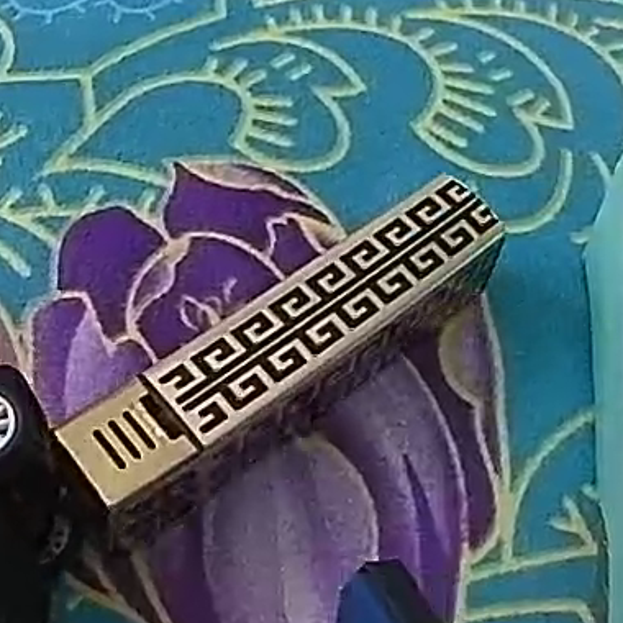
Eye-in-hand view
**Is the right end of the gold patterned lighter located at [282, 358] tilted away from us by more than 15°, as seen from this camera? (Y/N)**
Y

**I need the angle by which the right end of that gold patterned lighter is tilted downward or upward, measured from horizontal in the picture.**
36° up

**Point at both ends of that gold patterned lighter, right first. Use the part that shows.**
[488, 206] and [70, 505]

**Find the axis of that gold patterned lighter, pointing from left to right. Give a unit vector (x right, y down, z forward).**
x=0.73, y=-0.51, z=0.44

